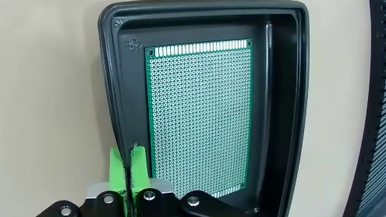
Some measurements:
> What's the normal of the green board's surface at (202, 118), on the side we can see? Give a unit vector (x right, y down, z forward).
x=0.46, y=0.26, z=-0.85
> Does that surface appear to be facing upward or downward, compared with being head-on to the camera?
Down
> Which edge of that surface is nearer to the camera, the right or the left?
Left
